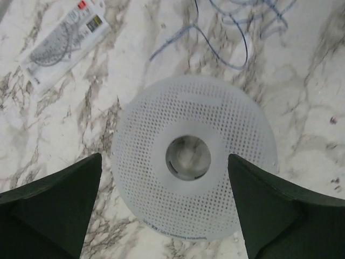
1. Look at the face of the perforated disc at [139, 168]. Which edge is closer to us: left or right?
the right edge
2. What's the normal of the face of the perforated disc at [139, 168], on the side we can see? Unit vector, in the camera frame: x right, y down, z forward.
x=-0.21, y=-0.01, z=-0.98
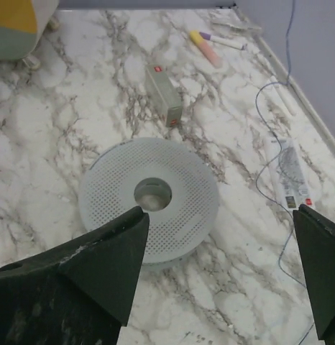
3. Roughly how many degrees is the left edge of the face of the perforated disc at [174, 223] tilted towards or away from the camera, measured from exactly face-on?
7° towards the camera
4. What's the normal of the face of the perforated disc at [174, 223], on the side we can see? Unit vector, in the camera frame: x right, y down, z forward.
x=0.10, y=-0.47, z=-0.88
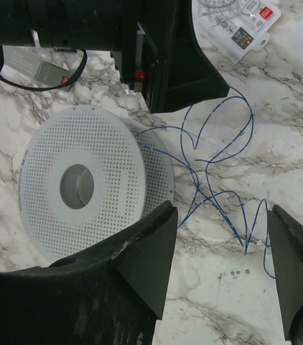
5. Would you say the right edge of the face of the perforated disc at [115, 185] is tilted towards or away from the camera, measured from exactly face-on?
towards the camera
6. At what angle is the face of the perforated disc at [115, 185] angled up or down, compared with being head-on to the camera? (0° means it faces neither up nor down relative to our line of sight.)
2° up
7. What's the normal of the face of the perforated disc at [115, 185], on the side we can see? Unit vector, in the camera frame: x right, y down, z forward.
x=-0.56, y=-0.06, z=-0.83
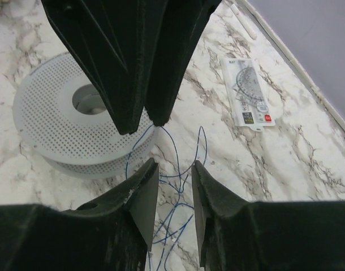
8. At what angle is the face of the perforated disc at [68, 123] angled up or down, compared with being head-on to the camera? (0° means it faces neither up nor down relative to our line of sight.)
30° up
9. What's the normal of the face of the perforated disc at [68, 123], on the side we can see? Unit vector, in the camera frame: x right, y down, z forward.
x=0.12, y=-0.45, z=-0.89
